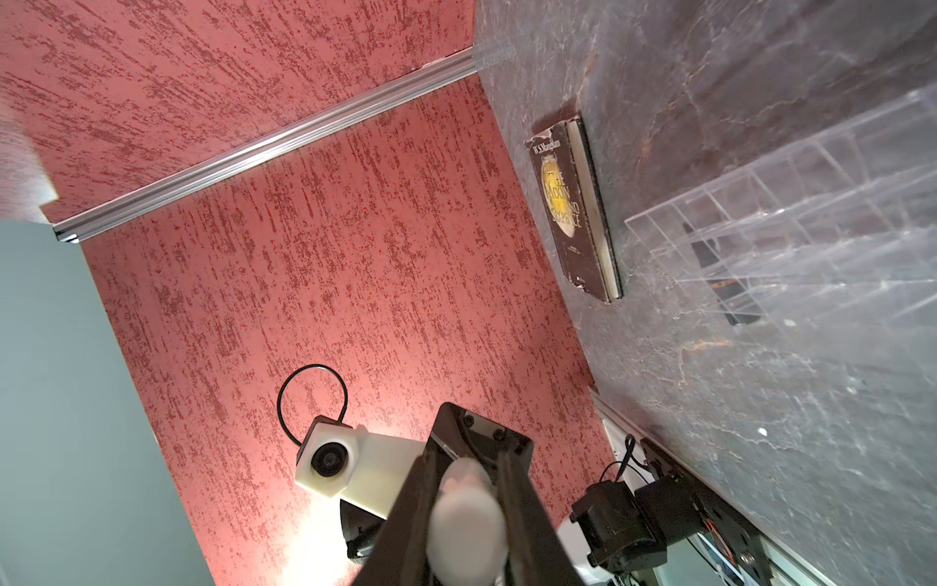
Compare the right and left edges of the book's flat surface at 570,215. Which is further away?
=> the left edge
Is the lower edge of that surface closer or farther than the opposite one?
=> farther
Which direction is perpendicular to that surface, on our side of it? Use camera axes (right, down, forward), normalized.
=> (-0.93, 0.37, 0.00)
